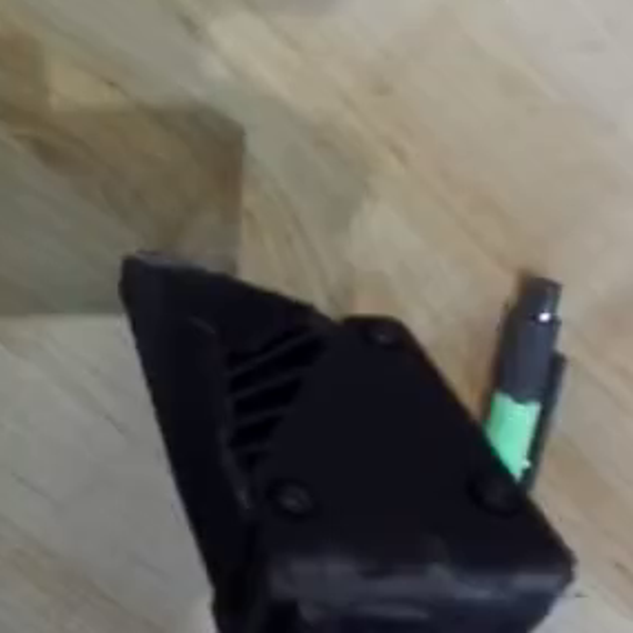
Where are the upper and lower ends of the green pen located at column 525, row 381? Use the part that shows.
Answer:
column 538, row 277 and column 512, row 486
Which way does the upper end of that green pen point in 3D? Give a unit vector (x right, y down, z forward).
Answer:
(0.06, -0.93, -0.36)
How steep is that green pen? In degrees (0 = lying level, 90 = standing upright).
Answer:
4 degrees.
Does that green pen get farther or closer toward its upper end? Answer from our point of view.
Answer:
Closer.
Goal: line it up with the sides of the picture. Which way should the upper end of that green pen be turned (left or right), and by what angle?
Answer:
Turn it left by 7 degrees.
